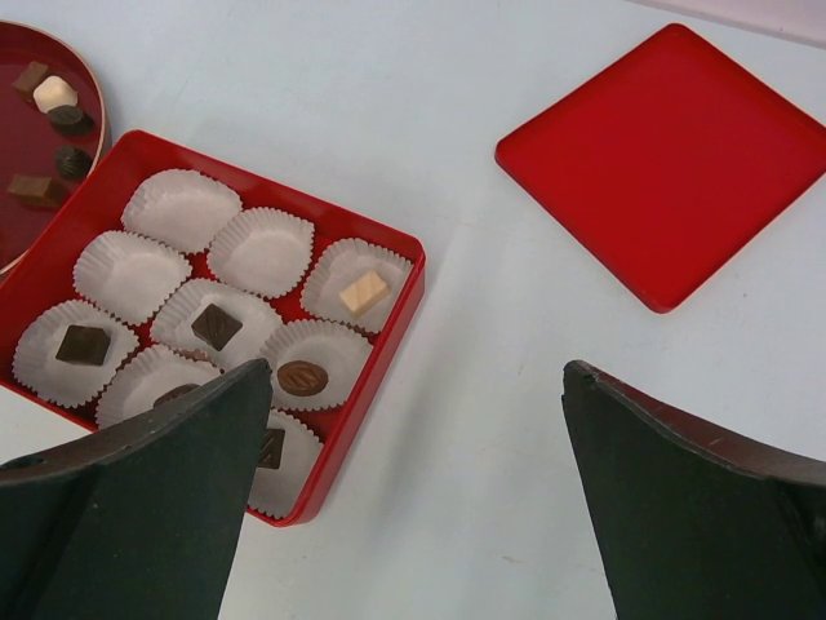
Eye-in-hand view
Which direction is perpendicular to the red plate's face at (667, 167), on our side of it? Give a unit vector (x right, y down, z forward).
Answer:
(-0.02, -0.37, -0.93)
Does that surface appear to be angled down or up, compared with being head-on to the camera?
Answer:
up
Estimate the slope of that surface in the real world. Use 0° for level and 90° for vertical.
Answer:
0°
